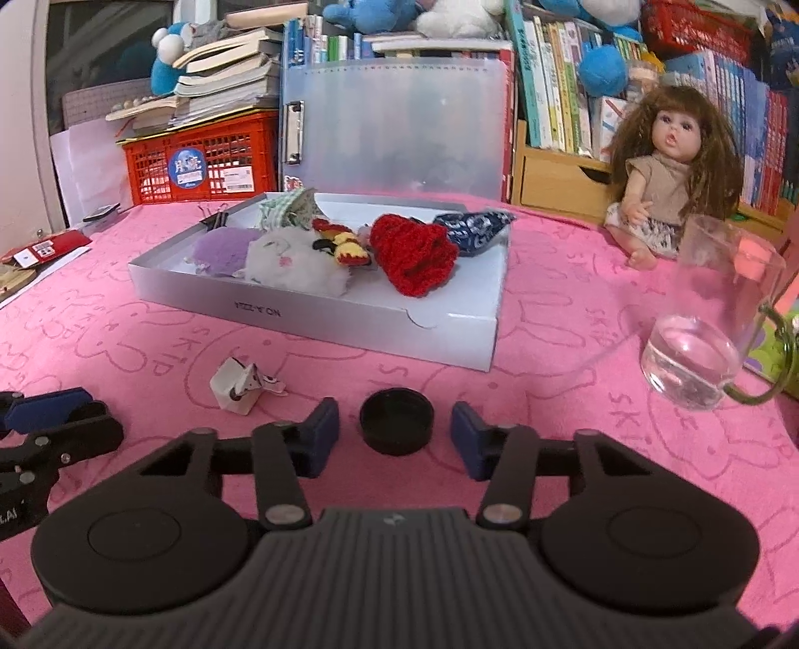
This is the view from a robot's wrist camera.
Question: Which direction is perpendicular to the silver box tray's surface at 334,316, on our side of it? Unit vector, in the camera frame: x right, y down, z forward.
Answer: (-0.29, 0.54, -0.79)

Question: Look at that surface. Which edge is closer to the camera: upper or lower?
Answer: The upper edge

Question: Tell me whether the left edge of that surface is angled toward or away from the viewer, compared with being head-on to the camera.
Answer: Away from the viewer

